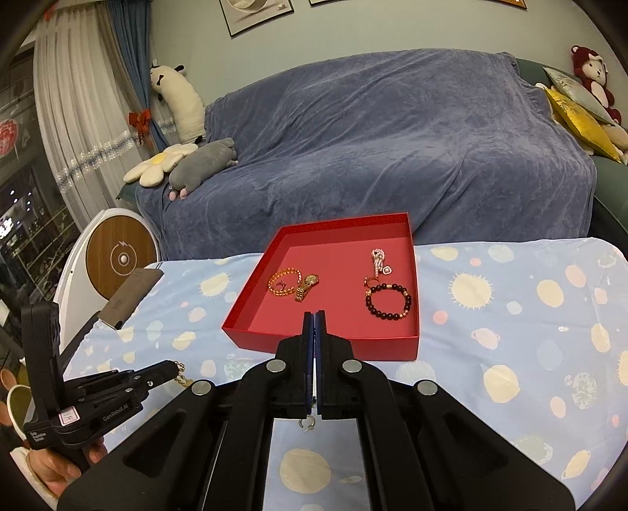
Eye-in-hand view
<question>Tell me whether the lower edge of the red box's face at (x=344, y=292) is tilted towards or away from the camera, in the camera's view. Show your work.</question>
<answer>Normal (right, down, forward): [-0.28, -0.77, -0.58]
Result: Towards</answer>
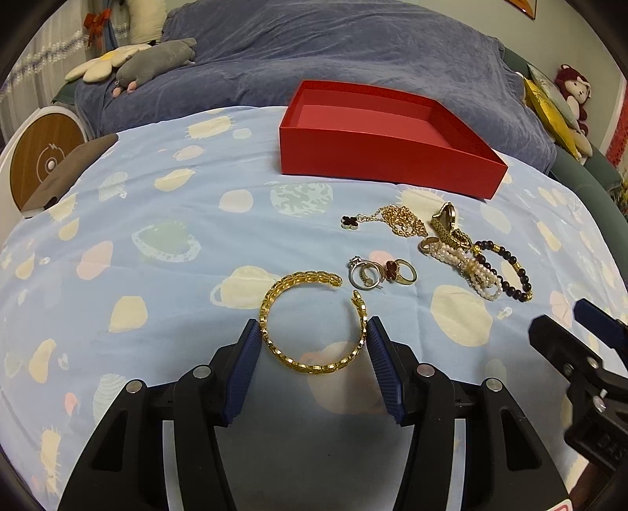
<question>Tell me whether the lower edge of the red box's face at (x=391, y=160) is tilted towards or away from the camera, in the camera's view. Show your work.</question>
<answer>Normal (right, down, forward): [-0.04, 0.79, -0.62]
Result: Away</answer>
